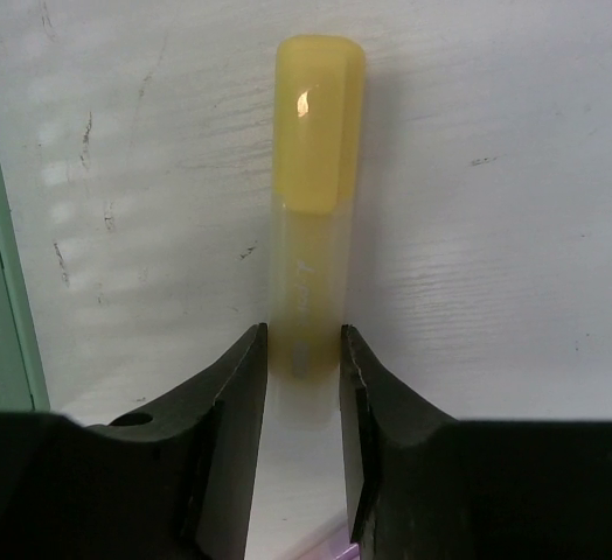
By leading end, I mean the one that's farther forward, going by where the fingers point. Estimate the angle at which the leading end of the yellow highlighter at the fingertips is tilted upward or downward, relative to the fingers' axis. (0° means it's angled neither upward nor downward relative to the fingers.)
62° upward.
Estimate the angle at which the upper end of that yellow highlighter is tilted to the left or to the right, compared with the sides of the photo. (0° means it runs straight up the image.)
3° to the right.
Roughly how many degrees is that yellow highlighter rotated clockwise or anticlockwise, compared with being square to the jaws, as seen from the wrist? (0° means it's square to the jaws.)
3° clockwise.
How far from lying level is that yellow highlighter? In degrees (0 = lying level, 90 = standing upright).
5°.
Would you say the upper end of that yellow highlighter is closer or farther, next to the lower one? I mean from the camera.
Closer.
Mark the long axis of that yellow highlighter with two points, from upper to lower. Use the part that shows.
319,35 and 300,422
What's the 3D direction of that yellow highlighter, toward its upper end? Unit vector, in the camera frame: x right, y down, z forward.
(0.04, -0.93, -0.38)
